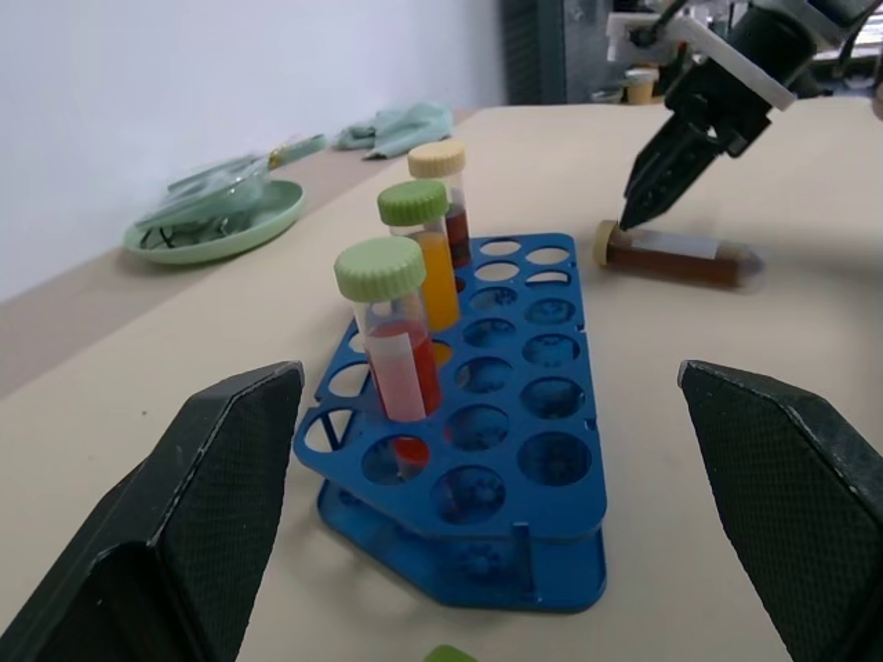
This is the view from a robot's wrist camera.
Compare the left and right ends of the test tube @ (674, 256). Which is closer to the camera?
the right end
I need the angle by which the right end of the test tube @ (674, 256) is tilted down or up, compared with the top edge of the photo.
10 degrees down
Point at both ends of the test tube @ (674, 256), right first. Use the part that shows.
(761, 271) and (594, 243)
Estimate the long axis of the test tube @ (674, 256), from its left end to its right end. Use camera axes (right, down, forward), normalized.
(0.82, 0.24, -0.51)
